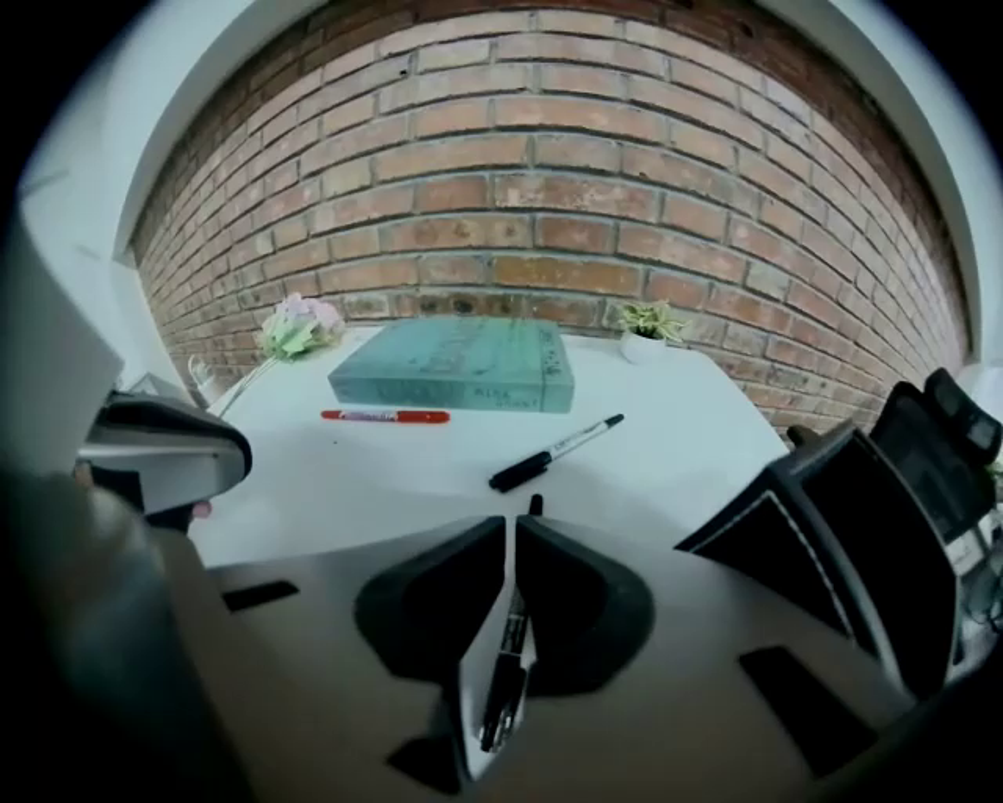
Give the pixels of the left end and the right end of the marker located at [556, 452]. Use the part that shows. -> [491, 488] and [621, 413]
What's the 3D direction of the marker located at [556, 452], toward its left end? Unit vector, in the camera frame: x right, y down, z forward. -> [-0.84, 0.31, -0.44]
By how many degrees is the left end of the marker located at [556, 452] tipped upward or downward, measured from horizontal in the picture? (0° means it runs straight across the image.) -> downward by 30 degrees
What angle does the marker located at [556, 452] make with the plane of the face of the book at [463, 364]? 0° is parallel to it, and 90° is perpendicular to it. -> 3 degrees
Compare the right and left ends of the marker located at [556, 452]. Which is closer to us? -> the left end
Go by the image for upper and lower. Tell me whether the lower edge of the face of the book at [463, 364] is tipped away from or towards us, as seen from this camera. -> towards us
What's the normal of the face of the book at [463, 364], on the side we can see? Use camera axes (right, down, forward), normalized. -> [-0.01, -0.77, -0.64]
